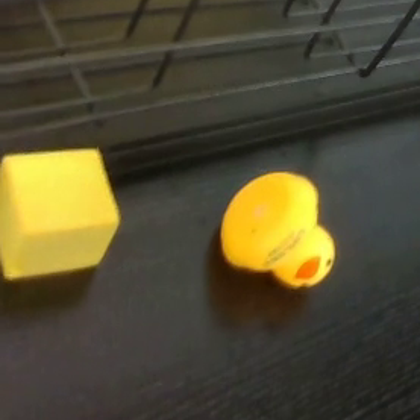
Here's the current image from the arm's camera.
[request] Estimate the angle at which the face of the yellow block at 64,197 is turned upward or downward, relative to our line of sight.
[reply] Up by 33 degrees.
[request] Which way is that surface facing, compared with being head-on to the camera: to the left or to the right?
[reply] Right.
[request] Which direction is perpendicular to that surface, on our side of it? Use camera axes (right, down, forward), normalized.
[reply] x=0.24, y=-0.52, z=-0.82
